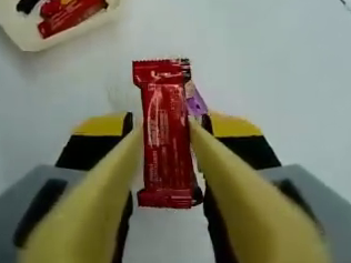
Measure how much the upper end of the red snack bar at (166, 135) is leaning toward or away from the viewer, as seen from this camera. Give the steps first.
Ends: upper (159, 59); lower (175, 209)
Axis, lower to upper (right, down, forward): (-0.11, -0.97, 0.21)
Result: Away by 13 degrees

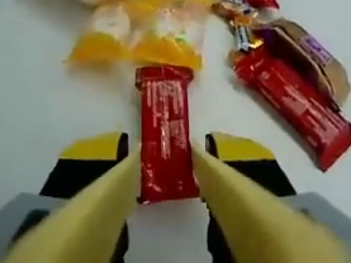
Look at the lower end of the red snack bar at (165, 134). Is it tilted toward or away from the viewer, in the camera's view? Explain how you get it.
Ends: lower (170, 202); upper (160, 66)
Axis, upper to lower (right, down, forward): (0.09, 0.90, -0.43)
Result: Toward

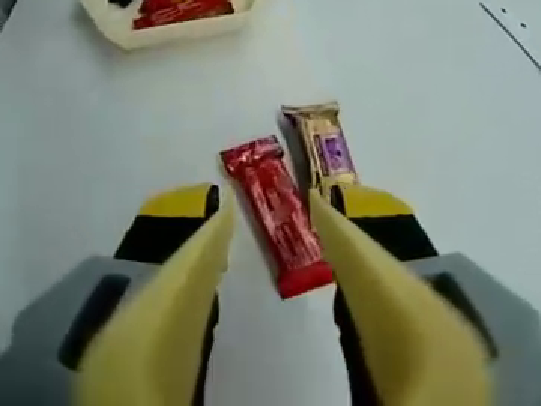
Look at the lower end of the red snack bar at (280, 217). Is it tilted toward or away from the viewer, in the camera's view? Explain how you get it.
Ends: lower (314, 289); upper (248, 142)
Axis, upper to lower (right, down, forward): (0.36, 0.89, -0.27)
Result: Toward

